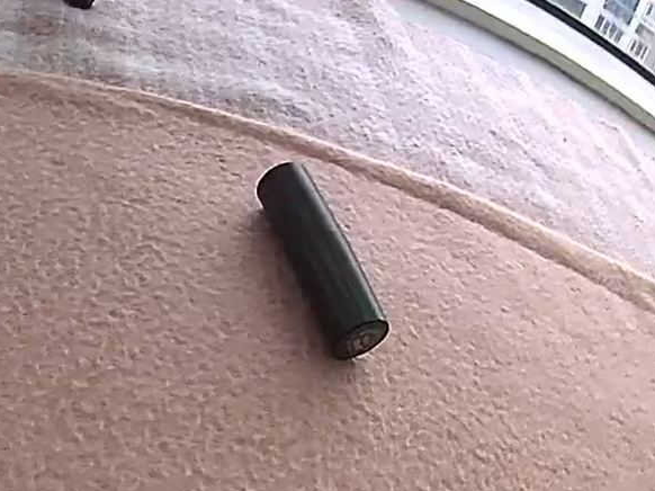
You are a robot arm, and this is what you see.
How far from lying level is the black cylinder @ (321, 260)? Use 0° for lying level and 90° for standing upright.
3°.

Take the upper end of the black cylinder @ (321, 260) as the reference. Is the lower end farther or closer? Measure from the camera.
Closer.

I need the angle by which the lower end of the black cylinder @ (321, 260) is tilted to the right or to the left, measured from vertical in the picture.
26° to the right.

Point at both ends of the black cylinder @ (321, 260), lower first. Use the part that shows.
(363, 355) and (272, 167)

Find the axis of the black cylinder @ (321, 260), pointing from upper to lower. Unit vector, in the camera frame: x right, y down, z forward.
[0.42, 0.78, -0.46]

